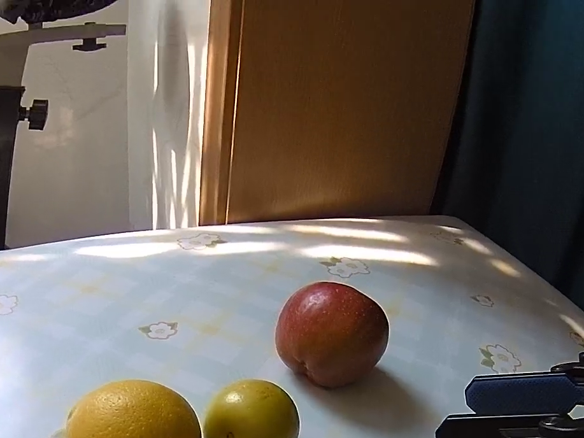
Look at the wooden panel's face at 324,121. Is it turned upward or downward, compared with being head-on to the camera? downward
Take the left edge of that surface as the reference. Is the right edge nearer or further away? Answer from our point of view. further away
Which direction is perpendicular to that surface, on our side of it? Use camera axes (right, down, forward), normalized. x=0.44, y=0.40, z=-0.80
